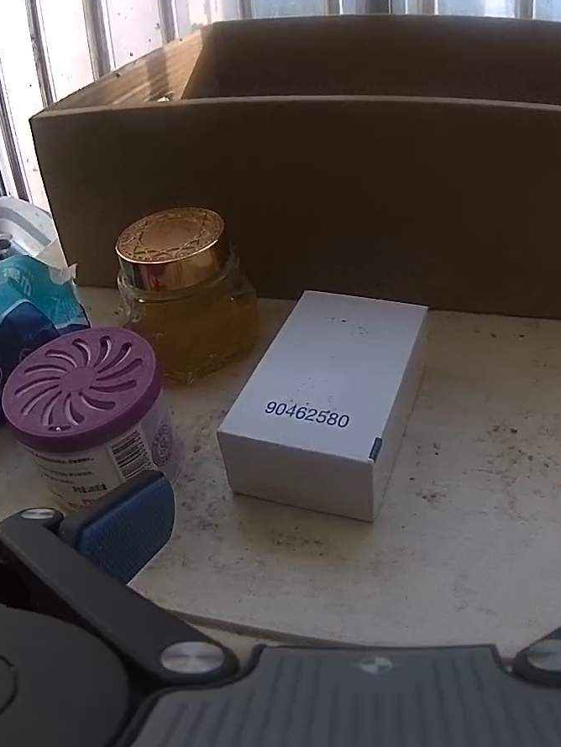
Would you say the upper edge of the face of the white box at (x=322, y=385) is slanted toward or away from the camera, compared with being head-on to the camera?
Away.

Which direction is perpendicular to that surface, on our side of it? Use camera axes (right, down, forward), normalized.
x=-0.12, y=-0.76, z=-0.64

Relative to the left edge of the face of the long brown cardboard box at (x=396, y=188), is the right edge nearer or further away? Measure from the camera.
Nearer.

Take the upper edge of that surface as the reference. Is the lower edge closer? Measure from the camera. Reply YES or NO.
NO

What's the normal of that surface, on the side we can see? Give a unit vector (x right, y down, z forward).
x=-0.27, y=0.65, z=-0.71

